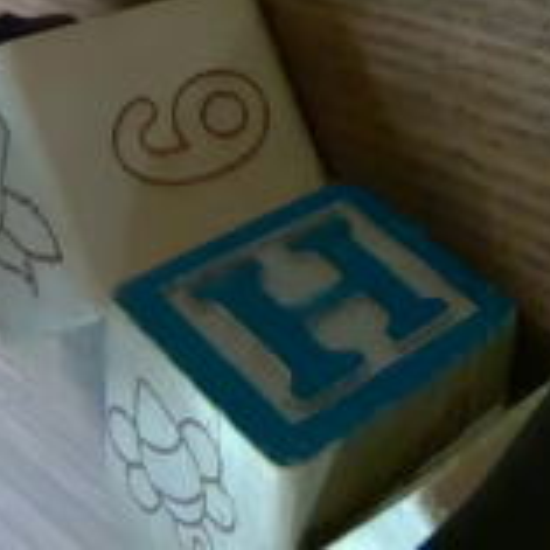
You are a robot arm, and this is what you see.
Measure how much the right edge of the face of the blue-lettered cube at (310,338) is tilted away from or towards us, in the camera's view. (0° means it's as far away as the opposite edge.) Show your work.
Normal (right, down, forward): [-0.02, -0.70, -0.71]
Result: Towards by 1°.
